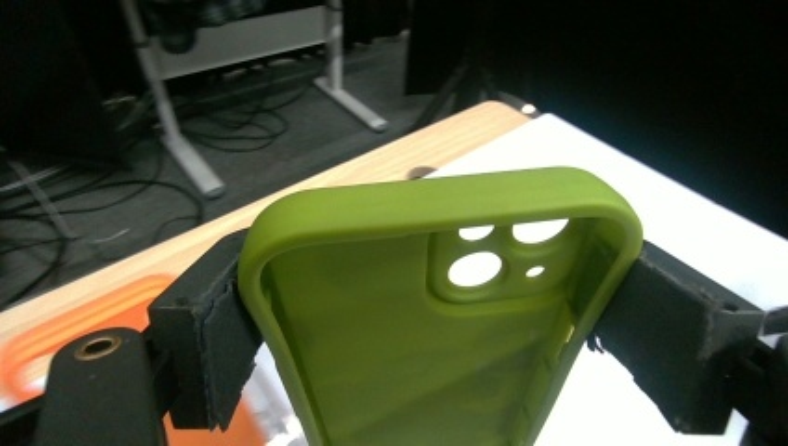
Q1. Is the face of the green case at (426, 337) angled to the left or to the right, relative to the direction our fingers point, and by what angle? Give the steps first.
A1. Normal (right, down, forward): x=0.13, y=0.54, z=-0.83
Fingers: x=0.00, y=-0.32, z=0.95
Result: to the right by 8 deg

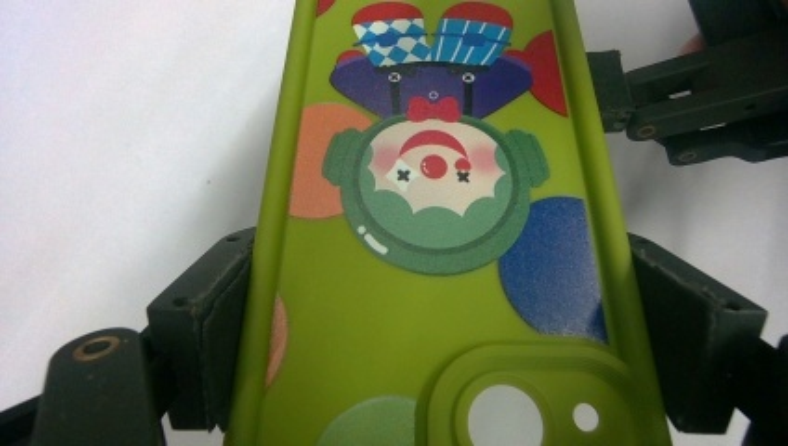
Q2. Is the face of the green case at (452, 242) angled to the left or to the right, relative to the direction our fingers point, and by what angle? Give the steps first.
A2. Normal (right, down, forward): x=-0.02, y=-0.33, z=-0.94
Fingers: x=0.00, y=-0.32, z=0.95
Result: to the left by 2 deg

